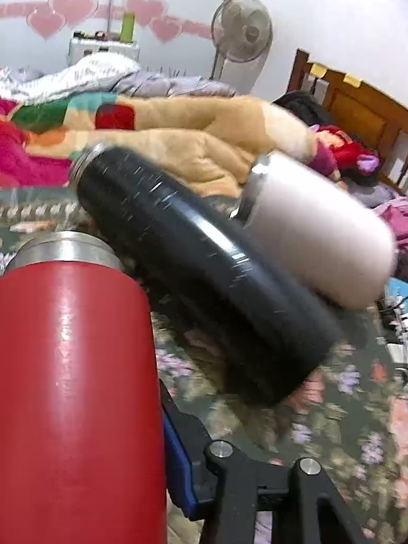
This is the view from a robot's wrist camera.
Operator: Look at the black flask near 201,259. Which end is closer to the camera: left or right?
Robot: The right end.
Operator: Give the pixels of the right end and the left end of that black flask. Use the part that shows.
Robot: 306,378 and 79,156
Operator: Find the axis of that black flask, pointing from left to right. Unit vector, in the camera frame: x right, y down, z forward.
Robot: [0.69, 0.67, -0.27]
